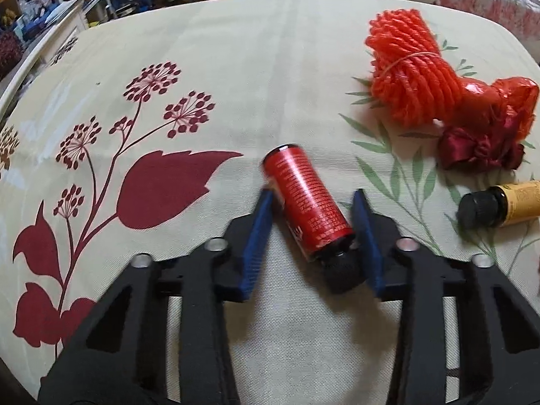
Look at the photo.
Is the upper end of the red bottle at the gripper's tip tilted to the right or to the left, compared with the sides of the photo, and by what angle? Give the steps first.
Ends: upper (x=276, y=147); lower (x=354, y=286)
Result: 29 deg to the left
